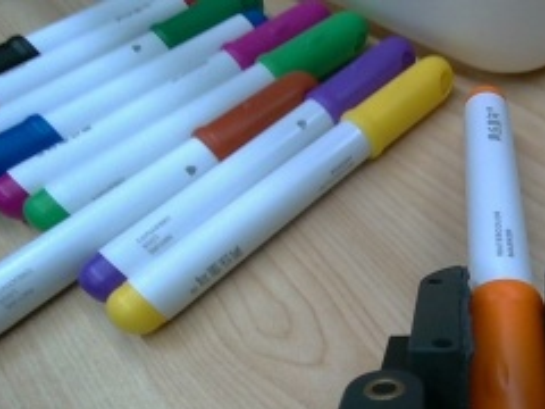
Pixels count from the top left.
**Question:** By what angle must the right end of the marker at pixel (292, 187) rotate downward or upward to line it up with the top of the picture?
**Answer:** Turn it 37 degrees downward.

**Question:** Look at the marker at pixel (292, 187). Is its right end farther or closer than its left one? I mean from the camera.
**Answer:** Farther.

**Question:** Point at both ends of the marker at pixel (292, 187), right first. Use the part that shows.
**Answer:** (450, 67) and (114, 323)

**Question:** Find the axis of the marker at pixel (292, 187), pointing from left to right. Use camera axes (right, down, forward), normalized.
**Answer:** (0.76, -0.62, 0.20)

